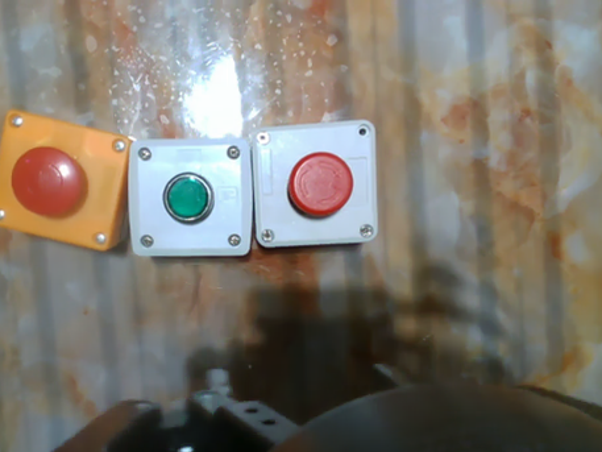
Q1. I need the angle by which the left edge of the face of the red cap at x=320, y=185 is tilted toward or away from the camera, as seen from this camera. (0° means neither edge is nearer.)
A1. 8 deg toward

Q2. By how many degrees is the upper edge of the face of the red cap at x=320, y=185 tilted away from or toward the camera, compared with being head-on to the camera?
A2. 0 deg

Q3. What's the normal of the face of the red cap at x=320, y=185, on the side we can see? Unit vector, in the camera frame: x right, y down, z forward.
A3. (0.10, 0.07, -0.99)

